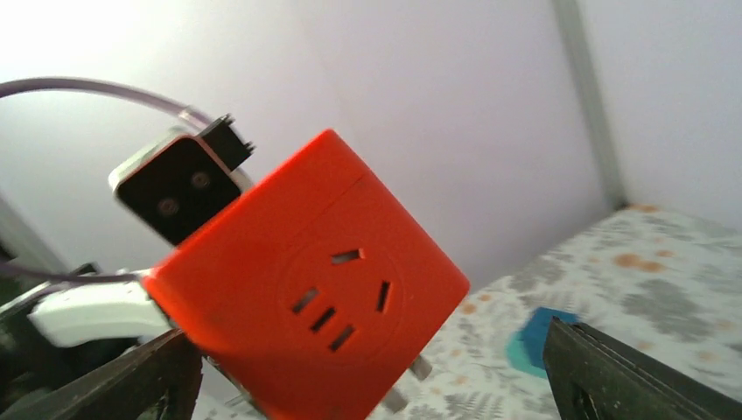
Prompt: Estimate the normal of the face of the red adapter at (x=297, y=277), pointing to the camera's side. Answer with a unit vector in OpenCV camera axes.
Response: (0.34, -0.15, -0.93)

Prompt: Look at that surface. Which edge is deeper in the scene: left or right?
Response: the right edge

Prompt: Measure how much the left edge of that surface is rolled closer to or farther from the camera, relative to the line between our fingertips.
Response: 22 degrees closer to the camera

